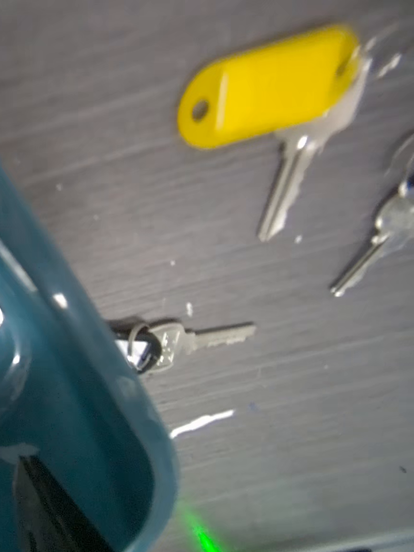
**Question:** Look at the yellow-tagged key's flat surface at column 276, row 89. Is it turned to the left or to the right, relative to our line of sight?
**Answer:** right

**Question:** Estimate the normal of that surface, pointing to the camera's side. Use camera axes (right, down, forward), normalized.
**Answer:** x=0.61, y=0.42, z=-0.67

